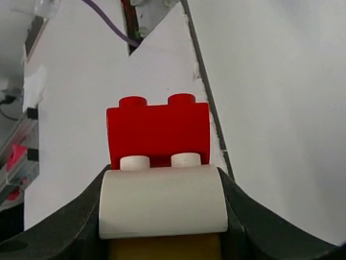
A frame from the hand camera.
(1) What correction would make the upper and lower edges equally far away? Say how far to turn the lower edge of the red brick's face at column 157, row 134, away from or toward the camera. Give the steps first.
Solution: Normal (right, down, forward): x=0.05, y=0.10, z=-0.99
Result: Turn it 6 degrees toward the camera
